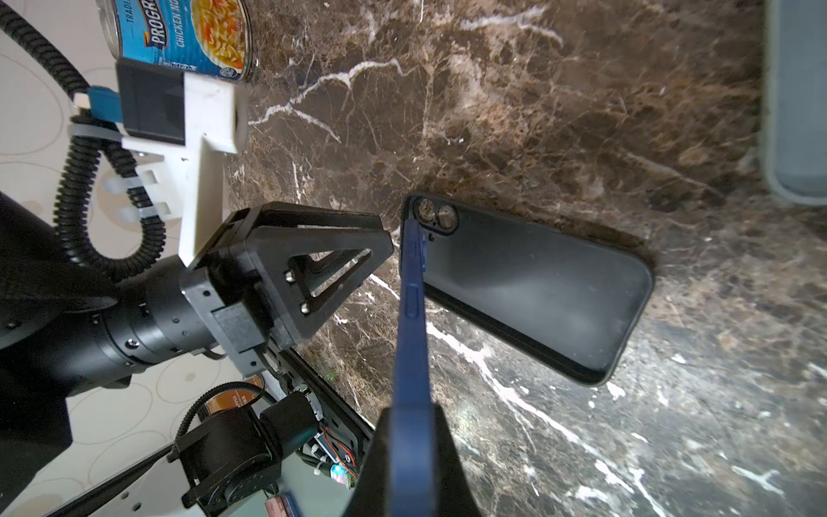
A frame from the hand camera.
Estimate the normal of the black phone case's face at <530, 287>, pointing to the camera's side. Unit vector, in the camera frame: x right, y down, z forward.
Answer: x=-0.65, y=0.23, z=-0.73
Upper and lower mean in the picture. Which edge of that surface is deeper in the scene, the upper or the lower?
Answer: the lower edge
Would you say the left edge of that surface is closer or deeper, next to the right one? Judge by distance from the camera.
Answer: deeper
